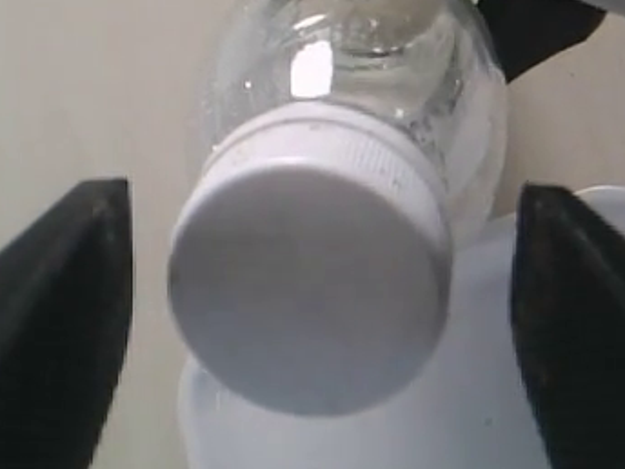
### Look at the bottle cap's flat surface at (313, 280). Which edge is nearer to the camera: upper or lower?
upper

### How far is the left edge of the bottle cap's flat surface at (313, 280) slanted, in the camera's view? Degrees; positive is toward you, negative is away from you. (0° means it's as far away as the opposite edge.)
-9

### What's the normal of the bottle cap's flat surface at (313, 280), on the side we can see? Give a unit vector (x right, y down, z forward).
(-0.14, 0.46, -0.87)

